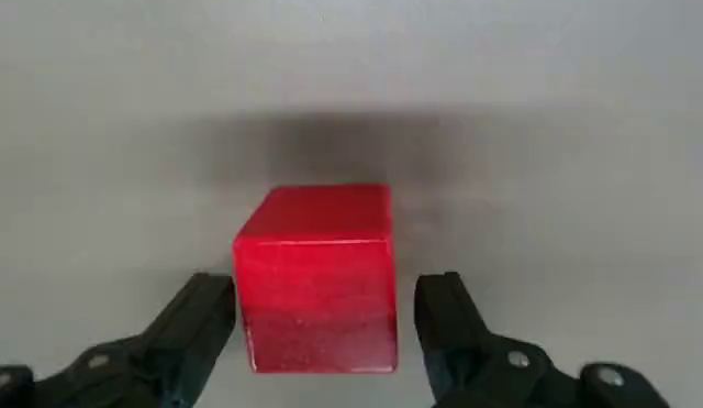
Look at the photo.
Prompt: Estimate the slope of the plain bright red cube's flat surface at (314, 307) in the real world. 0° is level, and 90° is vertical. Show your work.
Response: Normal (right, down, forward): x=-0.06, y=0.34, z=-0.94
Up: x=-0.06, y=0.35, z=-0.94
Result: 0°

